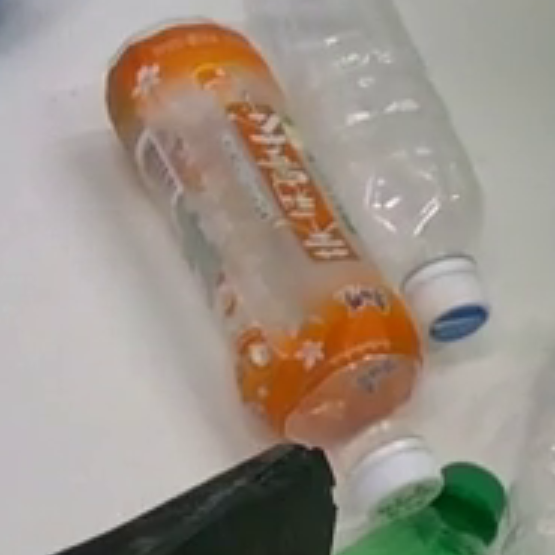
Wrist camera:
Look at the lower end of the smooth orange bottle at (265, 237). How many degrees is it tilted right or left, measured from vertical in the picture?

Right by 28 deg

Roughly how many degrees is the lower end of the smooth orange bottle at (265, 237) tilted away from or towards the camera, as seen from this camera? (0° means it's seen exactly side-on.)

Towards the camera by 32 deg

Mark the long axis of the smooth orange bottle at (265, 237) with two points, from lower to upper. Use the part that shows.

(369, 432) and (154, 28)

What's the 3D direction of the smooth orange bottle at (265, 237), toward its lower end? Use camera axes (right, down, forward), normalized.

x=0.39, y=0.78, z=-0.48

